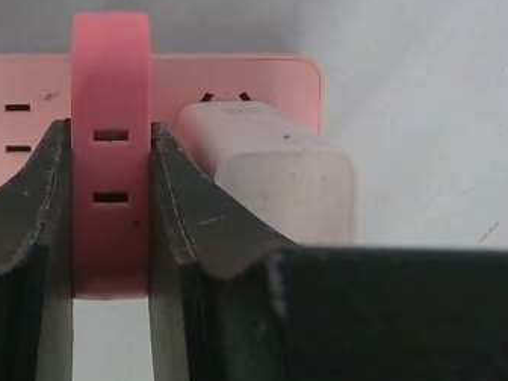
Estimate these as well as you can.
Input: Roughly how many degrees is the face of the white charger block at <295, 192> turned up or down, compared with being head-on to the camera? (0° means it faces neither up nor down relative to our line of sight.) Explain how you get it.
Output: Normal (right, down, forward): x=0.25, y=0.19, z=-0.95
Result: 12 deg down.
